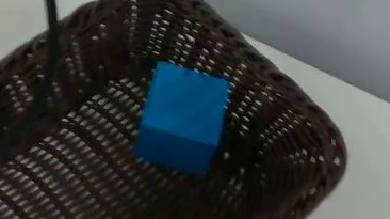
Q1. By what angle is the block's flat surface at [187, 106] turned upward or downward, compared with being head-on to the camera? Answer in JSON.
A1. {"direction": "up", "degrees": 30}

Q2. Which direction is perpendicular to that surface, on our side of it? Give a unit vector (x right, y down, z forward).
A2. x=0.09, y=-0.49, z=-0.87

